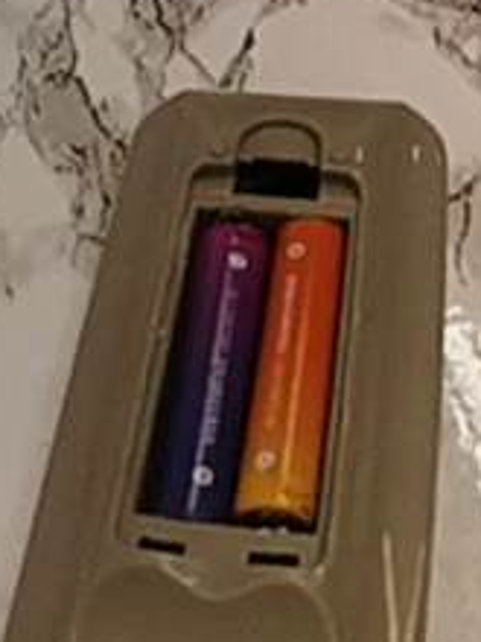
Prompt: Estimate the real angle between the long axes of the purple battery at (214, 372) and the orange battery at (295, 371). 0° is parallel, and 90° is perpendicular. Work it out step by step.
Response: Ends: upper (242, 224); lower (185, 520)
Axis, lower to upper (right, down, forward): (0.15, -0.85, 0.50)
Other ends: upper (313, 218); lower (275, 524)
Other axis, lower to upper: (0.14, -0.85, 0.50)
Result: 1 deg

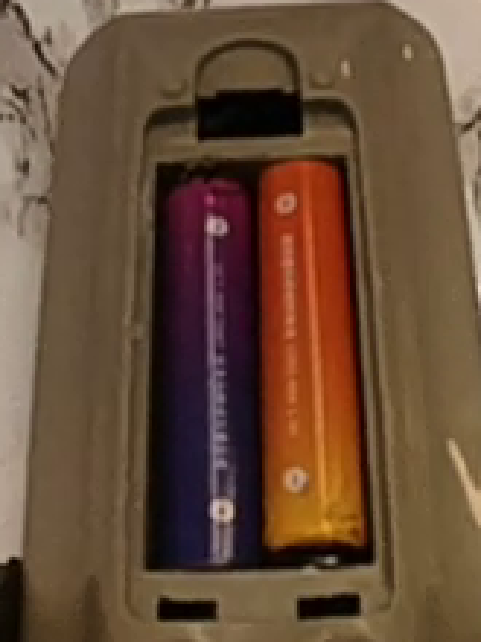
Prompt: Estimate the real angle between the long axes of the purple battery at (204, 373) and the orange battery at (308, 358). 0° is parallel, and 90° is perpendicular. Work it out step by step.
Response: Ends: lower (206, 567); upper (203, 179)
Axis, upper to lower (right, down, forward): (0.02, 0.92, -0.40)
Other ends: upper (301, 161); lower (313, 555)
Other axis, lower to upper: (0.01, -0.90, 0.43)
Result: 2 deg

